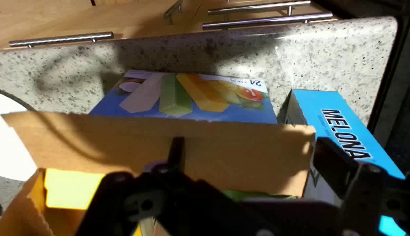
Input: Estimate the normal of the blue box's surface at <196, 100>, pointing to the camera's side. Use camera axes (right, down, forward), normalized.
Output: x=0.06, y=-0.82, z=-0.57
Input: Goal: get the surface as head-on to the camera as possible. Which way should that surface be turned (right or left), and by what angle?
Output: turn it left by 5 degrees
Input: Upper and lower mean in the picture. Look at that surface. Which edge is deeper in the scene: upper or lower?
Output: upper
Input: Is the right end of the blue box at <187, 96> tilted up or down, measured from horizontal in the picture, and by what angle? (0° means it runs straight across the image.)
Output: down by 3 degrees
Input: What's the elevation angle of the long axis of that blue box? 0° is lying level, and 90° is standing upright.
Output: 5 degrees
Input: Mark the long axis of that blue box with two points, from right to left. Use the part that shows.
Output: <278, 101> and <90, 91>
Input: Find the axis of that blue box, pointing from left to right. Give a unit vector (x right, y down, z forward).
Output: x=1.00, y=0.05, z=0.02
